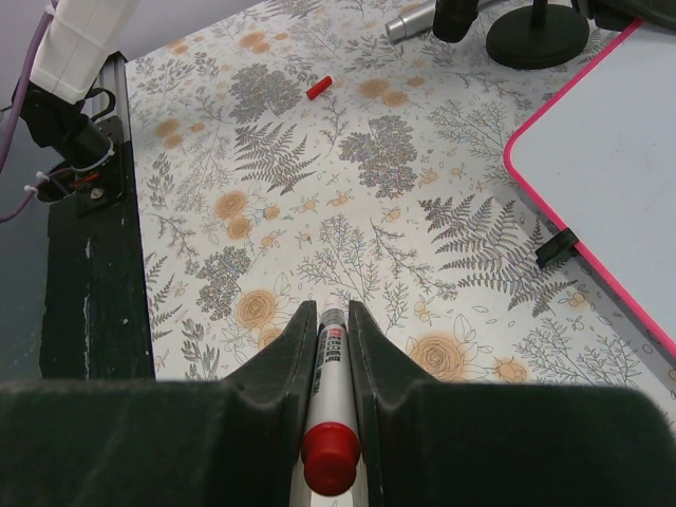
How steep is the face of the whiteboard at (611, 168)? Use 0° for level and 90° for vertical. 37 degrees
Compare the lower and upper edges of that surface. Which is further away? upper
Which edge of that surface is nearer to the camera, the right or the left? right
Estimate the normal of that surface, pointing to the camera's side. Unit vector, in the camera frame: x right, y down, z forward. x=-0.74, y=-0.21, z=-0.64
